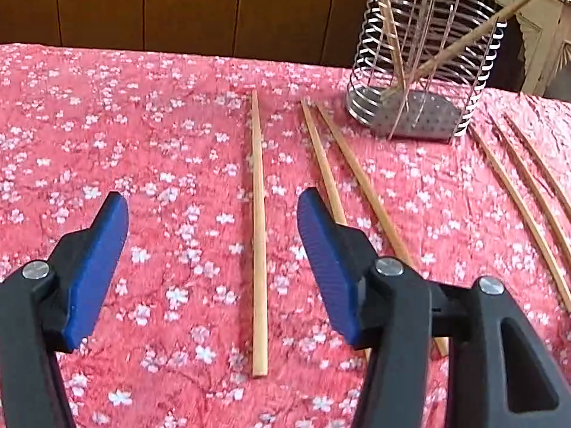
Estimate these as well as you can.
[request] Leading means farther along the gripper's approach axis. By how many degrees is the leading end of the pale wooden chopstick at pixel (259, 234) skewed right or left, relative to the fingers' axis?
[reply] 5° right
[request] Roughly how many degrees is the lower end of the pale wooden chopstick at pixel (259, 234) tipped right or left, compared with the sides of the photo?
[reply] 1° right
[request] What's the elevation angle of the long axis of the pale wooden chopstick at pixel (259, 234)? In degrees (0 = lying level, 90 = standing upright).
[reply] 1°
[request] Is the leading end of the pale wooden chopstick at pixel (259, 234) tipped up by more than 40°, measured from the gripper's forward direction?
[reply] Nope
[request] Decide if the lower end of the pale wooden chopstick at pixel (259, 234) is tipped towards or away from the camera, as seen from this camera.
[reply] Towards
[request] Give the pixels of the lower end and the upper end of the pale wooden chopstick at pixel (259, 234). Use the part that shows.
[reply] (259, 377) and (254, 90)
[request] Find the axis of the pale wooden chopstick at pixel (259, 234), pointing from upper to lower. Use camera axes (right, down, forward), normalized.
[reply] x=0.08, y=0.75, z=-0.66
